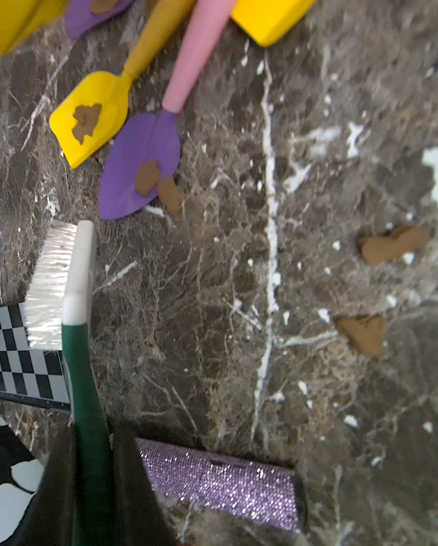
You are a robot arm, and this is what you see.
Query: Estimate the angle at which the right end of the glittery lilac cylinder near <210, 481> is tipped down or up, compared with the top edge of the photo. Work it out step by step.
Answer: Ends: right <303, 506>; left <134, 459>
Result: Down by 16 deg.
